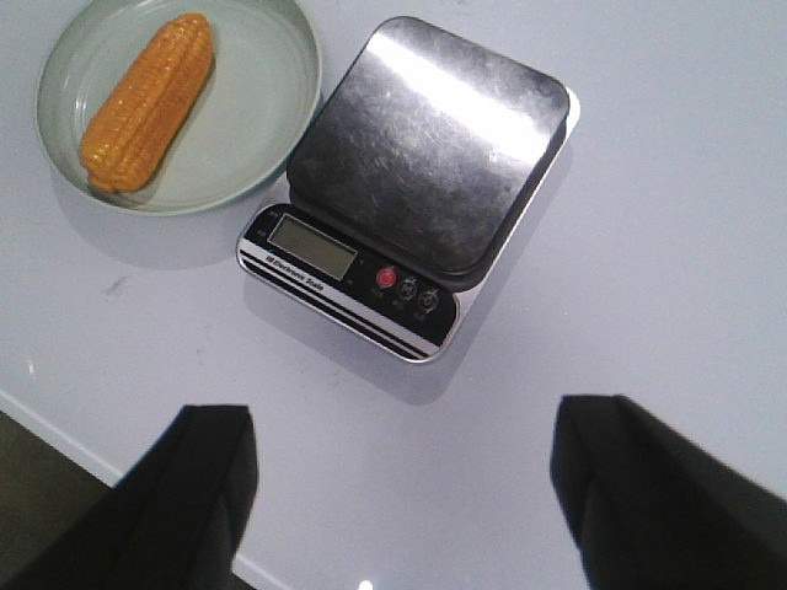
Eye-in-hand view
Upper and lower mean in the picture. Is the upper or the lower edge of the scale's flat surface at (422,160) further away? The upper edge.
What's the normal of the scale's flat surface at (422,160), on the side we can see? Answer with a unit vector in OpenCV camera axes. x=-0.08, y=-0.27, z=-0.96
